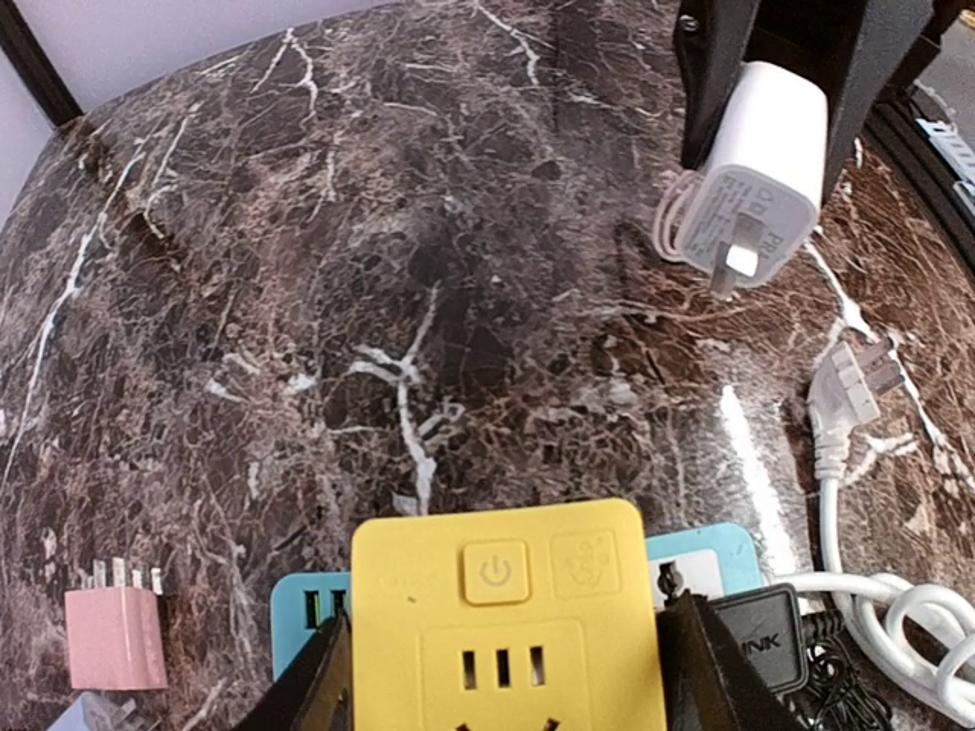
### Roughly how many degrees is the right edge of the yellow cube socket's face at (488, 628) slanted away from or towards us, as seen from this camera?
towards us by 4°

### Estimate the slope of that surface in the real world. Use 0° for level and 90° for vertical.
6°

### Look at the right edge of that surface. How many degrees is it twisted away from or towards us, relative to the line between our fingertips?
towards us by 4°

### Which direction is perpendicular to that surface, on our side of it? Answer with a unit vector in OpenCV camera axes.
[-0.07, -0.56, -0.83]

